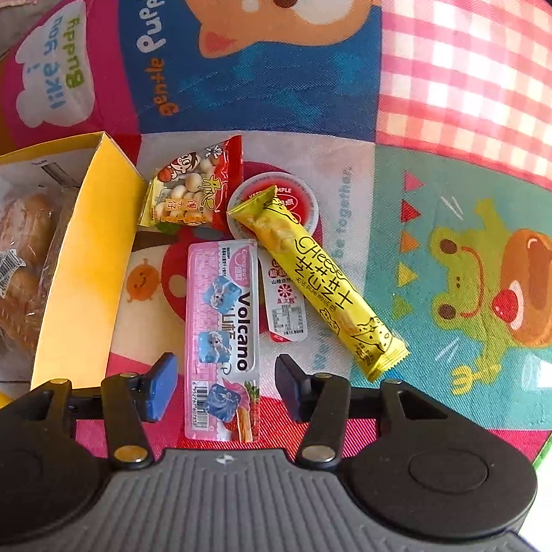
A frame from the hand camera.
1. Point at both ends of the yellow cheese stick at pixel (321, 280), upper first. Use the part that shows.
(246, 194) and (391, 370)
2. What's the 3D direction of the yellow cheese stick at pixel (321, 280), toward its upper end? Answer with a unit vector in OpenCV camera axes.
[-0.64, -0.76, 0.06]
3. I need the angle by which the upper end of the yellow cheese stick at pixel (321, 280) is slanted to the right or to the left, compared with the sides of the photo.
40° left
